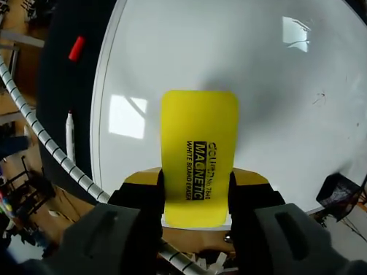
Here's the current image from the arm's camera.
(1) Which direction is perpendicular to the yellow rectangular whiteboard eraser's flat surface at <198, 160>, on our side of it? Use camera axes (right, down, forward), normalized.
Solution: (-0.03, 0.21, -0.98)
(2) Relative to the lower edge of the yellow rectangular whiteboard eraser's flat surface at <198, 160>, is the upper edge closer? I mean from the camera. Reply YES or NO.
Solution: YES
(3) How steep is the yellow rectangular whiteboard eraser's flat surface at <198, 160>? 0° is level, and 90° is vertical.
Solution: 6°
